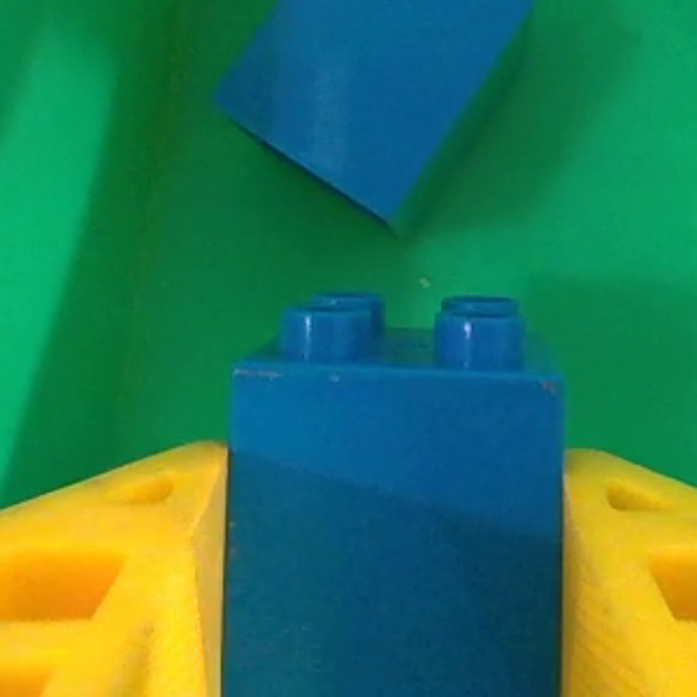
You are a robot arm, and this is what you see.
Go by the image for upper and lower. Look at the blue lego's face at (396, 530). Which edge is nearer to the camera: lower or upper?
upper
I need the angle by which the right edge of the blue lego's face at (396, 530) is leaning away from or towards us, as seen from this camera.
6° towards
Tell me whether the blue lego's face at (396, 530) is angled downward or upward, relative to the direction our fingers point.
up
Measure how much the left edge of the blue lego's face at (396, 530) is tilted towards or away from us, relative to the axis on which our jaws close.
5° away
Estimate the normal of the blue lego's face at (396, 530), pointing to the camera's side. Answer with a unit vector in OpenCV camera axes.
x=-0.14, y=0.15, z=-0.98
